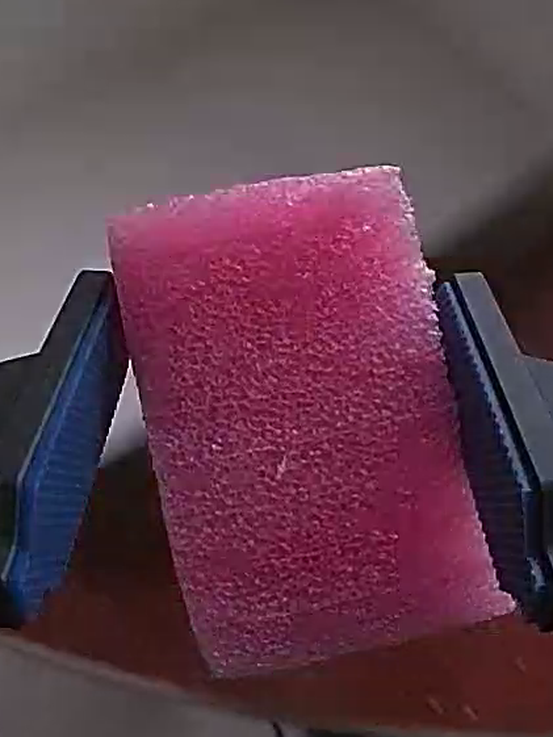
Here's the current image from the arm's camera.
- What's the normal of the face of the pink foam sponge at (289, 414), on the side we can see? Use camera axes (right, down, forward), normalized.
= x=0.02, y=-0.07, z=-1.00
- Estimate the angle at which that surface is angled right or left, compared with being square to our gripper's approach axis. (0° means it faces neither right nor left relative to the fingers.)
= right by 1 degree
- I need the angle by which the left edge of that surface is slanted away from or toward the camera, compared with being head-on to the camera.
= toward by 2 degrees
